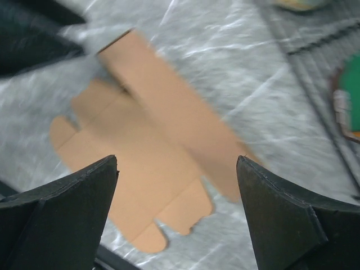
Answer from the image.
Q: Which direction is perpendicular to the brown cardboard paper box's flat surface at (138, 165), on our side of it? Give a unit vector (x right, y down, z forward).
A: x=-0.13, y=-0.11, z=-0.98
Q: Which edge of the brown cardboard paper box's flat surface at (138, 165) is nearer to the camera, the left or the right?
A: Right
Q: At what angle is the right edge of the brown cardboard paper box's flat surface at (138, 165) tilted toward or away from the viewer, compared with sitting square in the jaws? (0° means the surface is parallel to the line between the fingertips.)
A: Toward by 6 degrees
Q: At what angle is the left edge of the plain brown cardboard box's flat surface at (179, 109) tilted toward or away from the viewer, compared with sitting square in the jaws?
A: Toward by 2 degrees
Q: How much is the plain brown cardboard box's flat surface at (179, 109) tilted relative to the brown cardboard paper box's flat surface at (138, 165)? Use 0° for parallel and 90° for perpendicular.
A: 11 degrees
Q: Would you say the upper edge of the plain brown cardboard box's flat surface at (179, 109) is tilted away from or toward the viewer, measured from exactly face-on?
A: Away
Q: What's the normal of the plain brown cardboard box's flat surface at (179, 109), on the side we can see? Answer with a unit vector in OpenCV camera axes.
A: x=0.01, y=-0.23, z=-0.97
